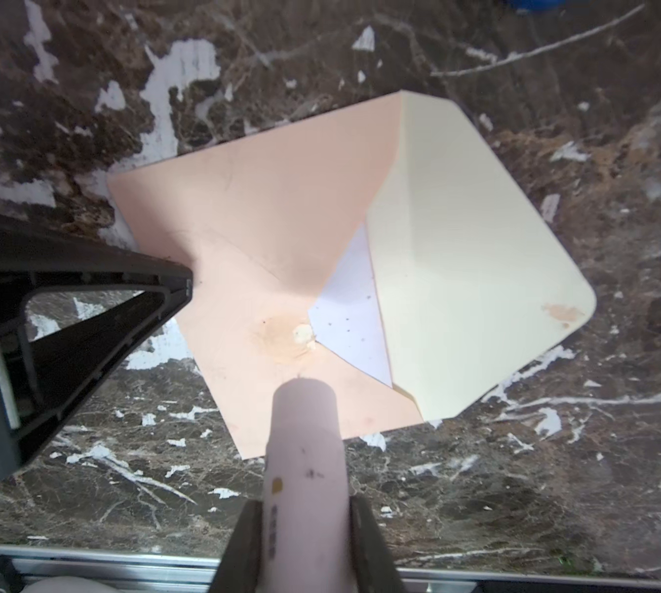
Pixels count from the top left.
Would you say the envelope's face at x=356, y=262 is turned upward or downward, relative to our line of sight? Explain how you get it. Normal (right, down, forward): (0.10, 0.51, -0.85)
Result: down
